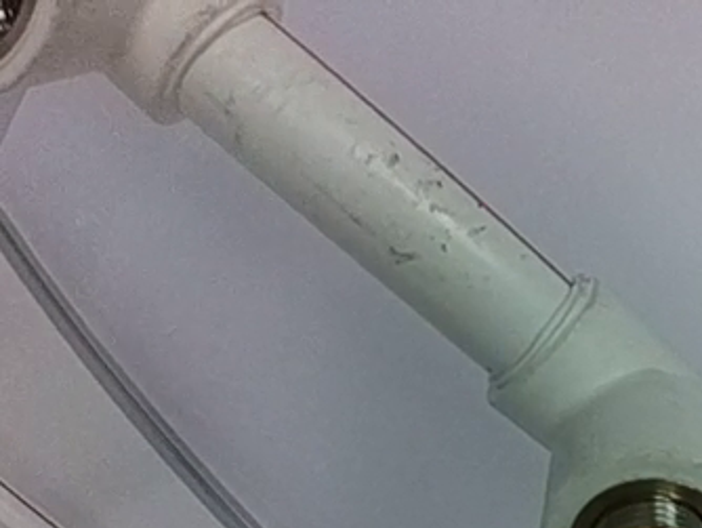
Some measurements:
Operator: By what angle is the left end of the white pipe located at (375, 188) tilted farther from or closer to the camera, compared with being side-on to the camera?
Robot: Farther by 7°.
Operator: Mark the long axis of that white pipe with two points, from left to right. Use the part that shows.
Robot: (210, 42) and (537, 336)
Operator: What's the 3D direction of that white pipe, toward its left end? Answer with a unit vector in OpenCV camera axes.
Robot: x=-0.75, y=-0.66, z=0.07
